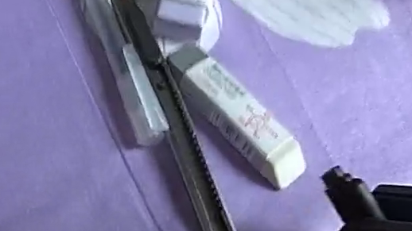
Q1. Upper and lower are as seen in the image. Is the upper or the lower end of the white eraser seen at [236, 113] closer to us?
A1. Lower.

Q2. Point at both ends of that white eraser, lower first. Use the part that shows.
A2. [296, 179] and [173, 48]

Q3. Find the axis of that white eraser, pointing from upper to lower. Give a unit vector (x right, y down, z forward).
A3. x=0.65, y=0.71, z=-0.27

